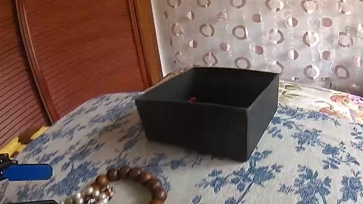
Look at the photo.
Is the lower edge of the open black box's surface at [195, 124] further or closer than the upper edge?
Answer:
further
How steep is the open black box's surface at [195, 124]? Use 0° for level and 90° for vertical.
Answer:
90°
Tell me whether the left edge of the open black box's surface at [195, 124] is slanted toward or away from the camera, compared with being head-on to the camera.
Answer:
away
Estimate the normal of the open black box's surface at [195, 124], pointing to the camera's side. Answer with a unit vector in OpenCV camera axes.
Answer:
[-0.54, 0.39, -0.74]
